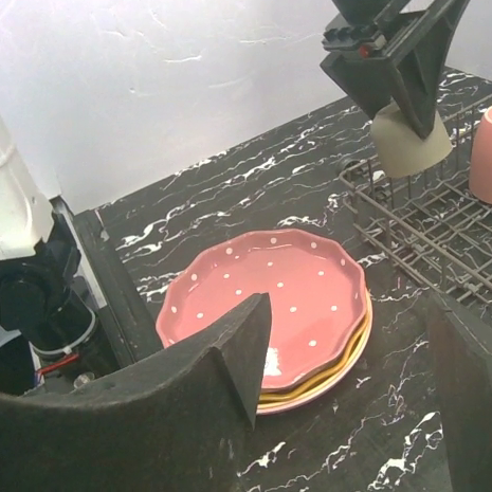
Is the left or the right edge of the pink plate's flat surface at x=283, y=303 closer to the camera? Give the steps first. Normal (right, down, forward): [-0.22, -0.72, -0.66]
Result: Right.
